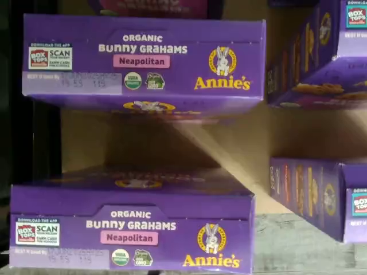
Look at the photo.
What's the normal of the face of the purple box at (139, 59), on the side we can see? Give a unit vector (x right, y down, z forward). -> [-0.04, 0.04, -1.00]
